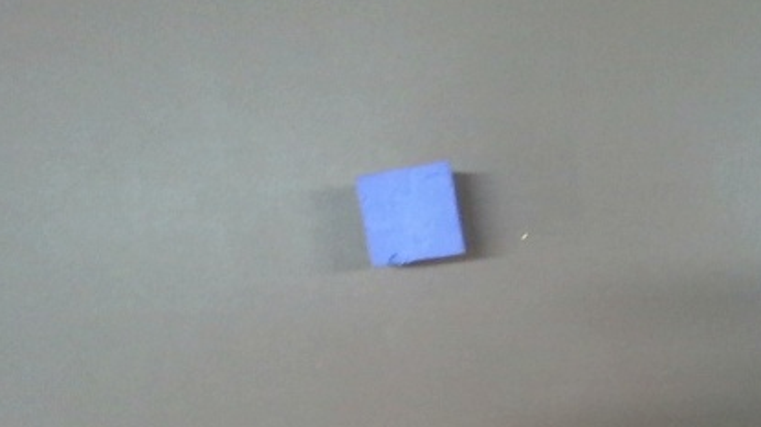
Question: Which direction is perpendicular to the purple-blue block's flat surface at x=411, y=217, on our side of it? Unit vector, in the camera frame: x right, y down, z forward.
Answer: [-0.16, -0.03, -0.99]

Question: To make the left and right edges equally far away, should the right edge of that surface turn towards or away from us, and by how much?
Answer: turn it 7 degrees away from us

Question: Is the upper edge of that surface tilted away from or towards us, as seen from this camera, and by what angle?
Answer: 2 degrees away

